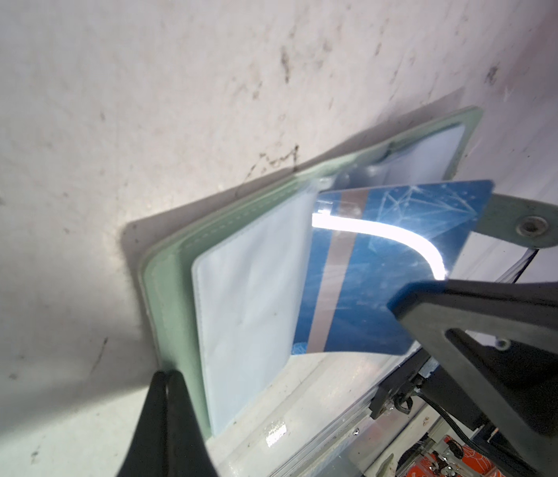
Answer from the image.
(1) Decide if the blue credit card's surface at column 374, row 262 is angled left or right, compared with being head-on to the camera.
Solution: right
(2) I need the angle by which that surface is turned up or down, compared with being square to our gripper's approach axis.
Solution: 3° down
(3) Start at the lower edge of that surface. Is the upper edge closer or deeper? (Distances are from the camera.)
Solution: closer
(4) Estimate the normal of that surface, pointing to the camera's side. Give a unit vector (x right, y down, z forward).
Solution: (0.30, 0.51, -0.81)
